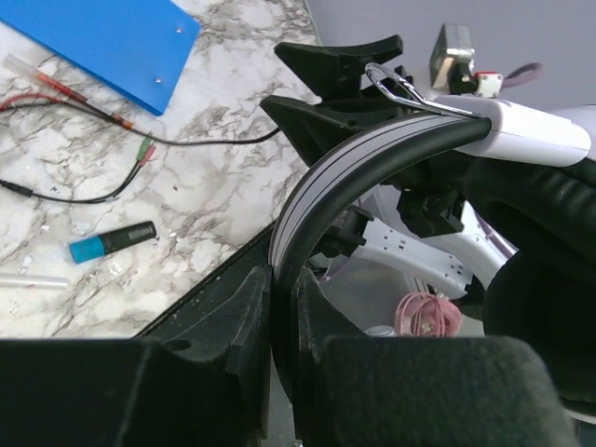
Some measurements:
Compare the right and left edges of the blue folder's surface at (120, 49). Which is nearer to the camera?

the left edge

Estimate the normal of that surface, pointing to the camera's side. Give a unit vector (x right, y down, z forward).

(0.64, -0.06, -0.77)

